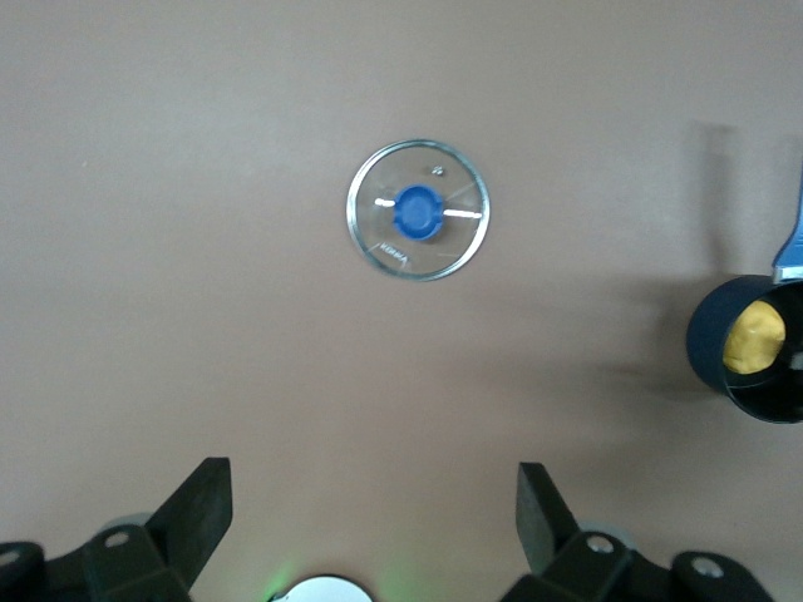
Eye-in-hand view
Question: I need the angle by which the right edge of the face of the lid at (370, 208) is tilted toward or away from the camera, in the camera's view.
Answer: 5 deg toward

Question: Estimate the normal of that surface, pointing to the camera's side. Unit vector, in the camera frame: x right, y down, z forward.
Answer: x=-0.02, y=0.18, z=-0.98

